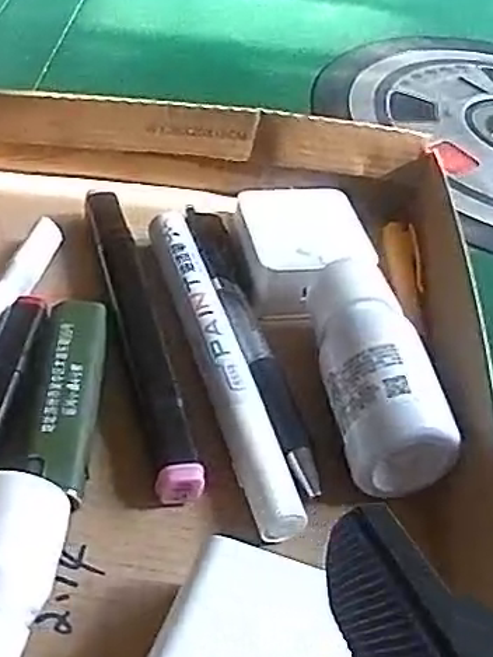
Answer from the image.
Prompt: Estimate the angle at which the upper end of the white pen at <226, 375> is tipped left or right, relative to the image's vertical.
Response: Left by 22°

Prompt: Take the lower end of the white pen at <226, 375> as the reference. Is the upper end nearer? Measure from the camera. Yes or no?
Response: No

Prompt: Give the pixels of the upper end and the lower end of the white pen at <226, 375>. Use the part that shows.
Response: <160, 214> and <288, 538>

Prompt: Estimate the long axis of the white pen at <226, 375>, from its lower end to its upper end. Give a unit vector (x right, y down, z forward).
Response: [-0.31, -0.68, 0.67]

